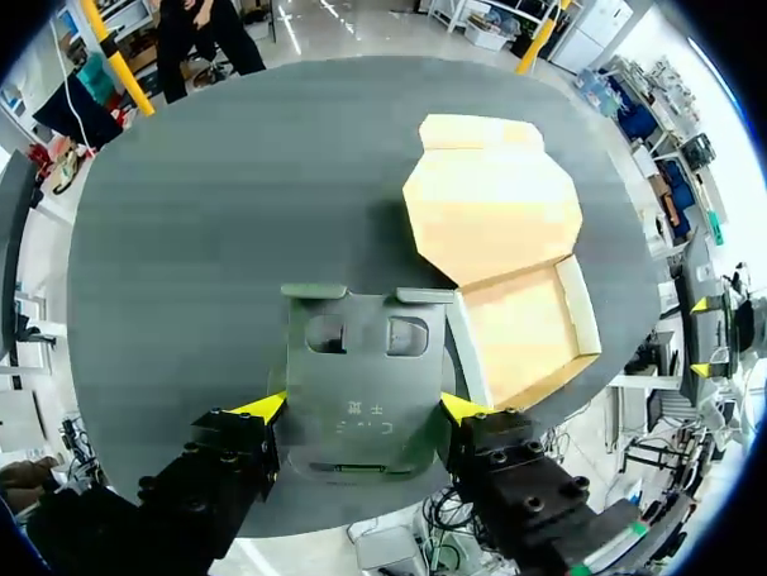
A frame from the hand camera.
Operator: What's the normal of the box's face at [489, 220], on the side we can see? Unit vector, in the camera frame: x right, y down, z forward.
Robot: [0.25, 0.07, -0.97]
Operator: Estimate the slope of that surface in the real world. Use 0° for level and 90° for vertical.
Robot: 16 degrees.
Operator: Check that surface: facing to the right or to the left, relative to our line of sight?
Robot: Right.
